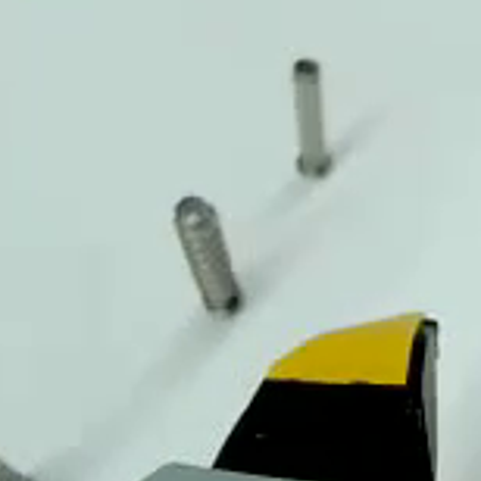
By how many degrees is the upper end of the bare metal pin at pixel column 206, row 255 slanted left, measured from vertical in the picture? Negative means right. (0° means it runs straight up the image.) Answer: 19
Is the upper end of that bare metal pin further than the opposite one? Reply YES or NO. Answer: NO
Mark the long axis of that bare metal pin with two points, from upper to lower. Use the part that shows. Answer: column 187, row 197 and column 227, row 313
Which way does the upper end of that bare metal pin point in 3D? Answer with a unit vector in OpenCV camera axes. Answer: x=-0.14, y=-0.59, z=-0.79
